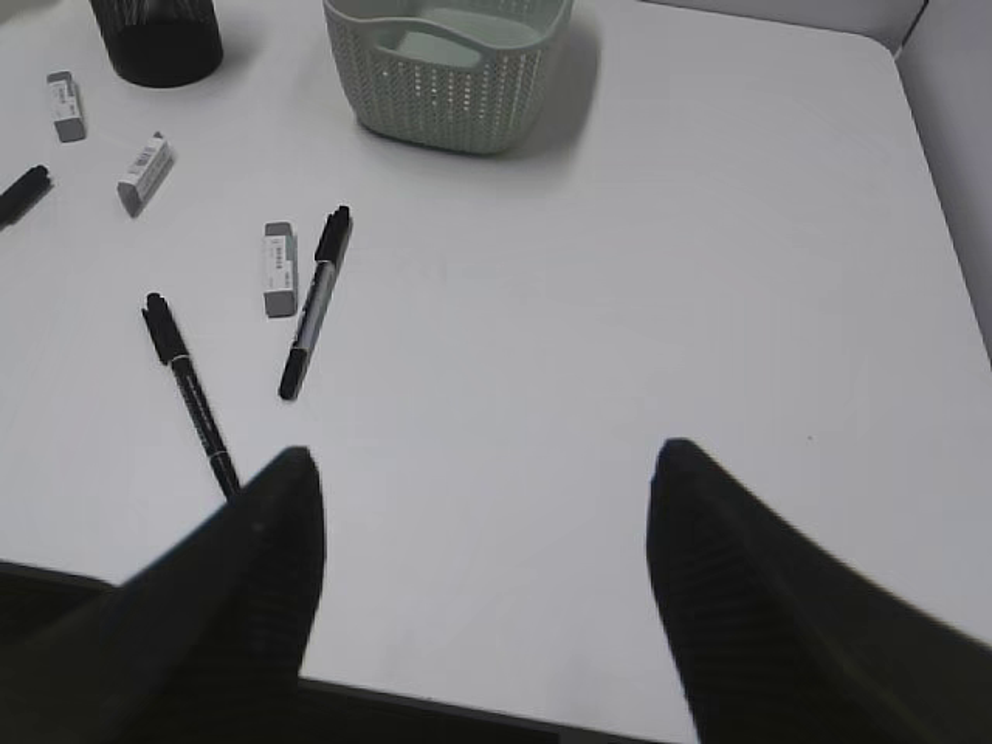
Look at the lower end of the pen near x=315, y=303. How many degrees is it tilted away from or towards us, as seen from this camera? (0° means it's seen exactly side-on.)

38 deg towards

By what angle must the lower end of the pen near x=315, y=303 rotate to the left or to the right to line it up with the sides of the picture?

Turn it 15 deg right

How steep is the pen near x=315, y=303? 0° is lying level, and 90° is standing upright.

1 deg

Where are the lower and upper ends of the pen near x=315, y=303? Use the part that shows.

x=288, y=400 and x=342, y=205

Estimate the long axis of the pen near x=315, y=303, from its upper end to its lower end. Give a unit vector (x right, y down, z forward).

[-0.07, 0.82, -0.56]

